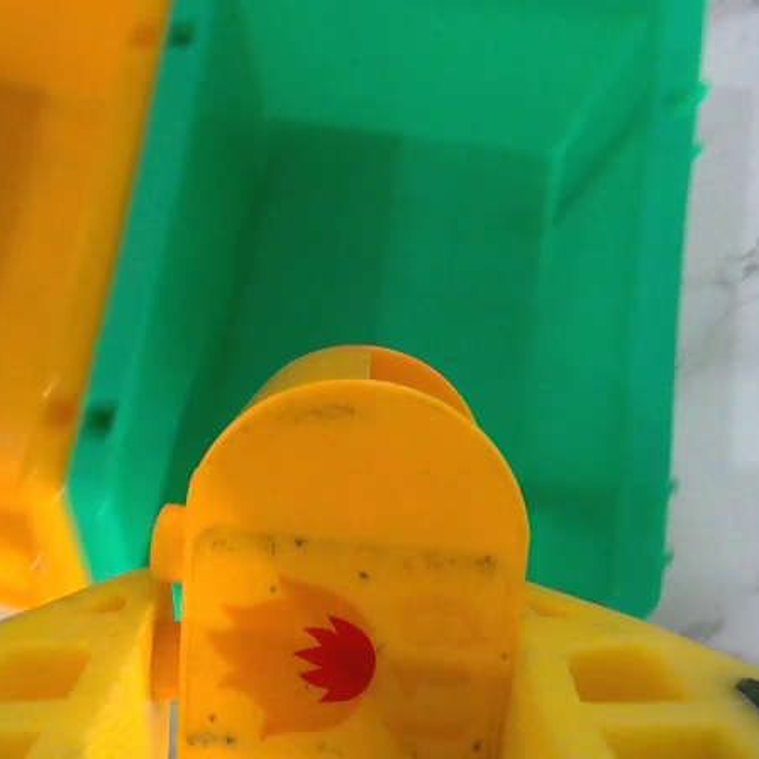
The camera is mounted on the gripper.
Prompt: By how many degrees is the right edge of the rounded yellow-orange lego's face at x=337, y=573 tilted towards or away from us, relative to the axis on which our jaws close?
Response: towards us by 3°

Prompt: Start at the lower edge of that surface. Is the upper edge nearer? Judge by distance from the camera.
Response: yes

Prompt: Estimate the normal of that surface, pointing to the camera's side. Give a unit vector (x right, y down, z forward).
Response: [0.03, 0.10, -0.99]

